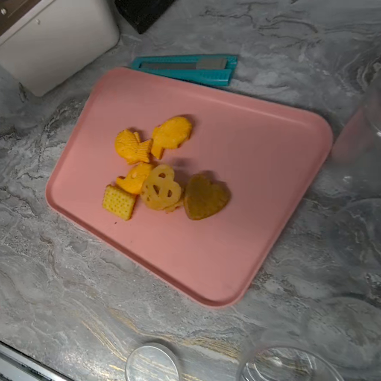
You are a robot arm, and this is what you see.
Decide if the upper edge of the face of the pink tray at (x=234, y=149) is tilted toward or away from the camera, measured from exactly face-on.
away
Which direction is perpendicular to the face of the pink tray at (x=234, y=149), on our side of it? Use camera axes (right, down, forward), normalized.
x=-0.14, y=-0.32, z=-0.94
